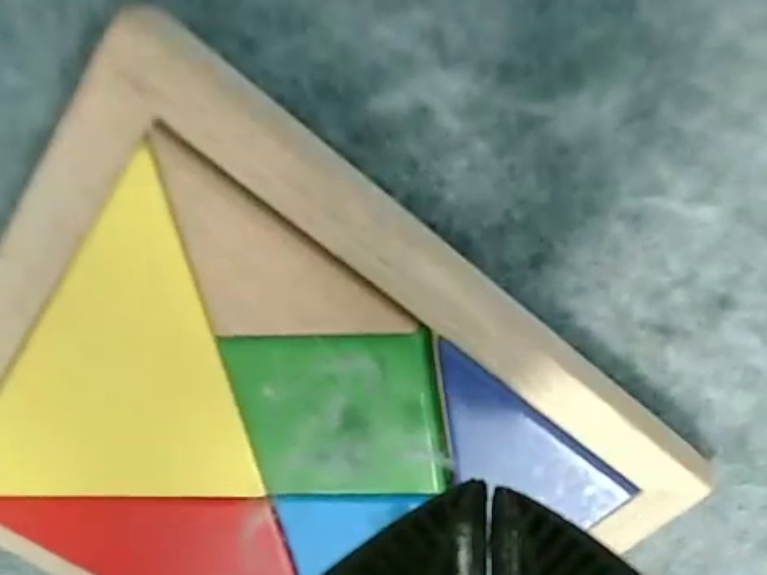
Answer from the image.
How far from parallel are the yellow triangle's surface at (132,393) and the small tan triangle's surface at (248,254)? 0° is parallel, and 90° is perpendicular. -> 7°.
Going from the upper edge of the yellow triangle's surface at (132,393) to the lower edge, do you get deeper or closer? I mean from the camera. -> Deeper.
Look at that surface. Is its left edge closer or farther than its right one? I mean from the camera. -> Farther.
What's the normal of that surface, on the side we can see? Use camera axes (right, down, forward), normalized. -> (-0.14, 0.43, -0.89)
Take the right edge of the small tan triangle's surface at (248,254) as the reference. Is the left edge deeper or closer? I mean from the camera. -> Deeper.
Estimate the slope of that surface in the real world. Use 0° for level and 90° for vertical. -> 3°.
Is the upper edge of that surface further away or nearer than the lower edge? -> Nearer.
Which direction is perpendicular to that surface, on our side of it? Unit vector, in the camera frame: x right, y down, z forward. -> (-0.21, 0.50, -0.84)
